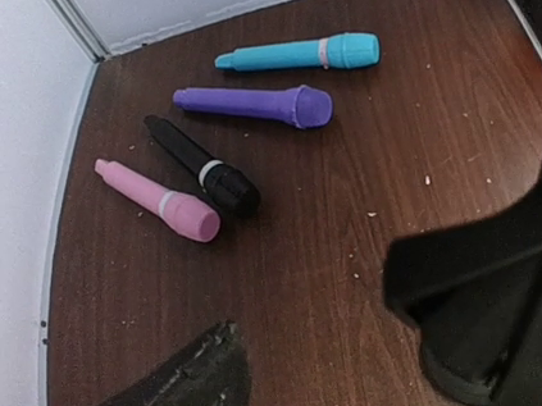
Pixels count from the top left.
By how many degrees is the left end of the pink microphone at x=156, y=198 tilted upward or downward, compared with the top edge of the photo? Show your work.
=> Ends: left x=95, y=163; right x=218, y=231
Result: 29° upward
